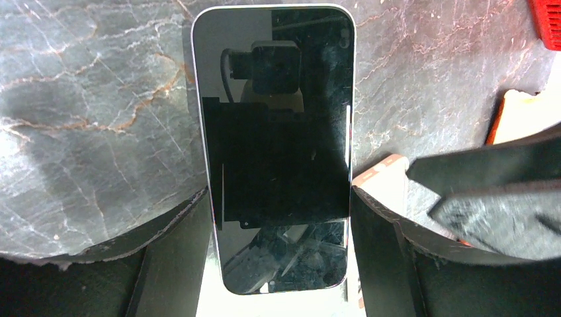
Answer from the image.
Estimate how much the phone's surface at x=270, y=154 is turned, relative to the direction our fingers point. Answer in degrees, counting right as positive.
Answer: 6
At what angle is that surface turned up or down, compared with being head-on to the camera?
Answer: 14° down
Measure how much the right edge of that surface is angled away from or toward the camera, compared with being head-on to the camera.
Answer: 2° away
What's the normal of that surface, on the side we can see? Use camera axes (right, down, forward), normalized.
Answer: x=0.07, y=0.26, z=-0.96
